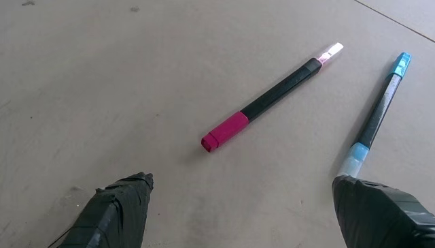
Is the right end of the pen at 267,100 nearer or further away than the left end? further away
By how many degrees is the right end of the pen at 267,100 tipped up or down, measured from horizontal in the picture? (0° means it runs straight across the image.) up by 37°
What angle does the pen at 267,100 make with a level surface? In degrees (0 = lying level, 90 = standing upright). 1°
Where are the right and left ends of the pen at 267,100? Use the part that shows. 341,44 and 204,148
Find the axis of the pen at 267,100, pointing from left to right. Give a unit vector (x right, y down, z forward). [0.72, -0.52, 0.47]
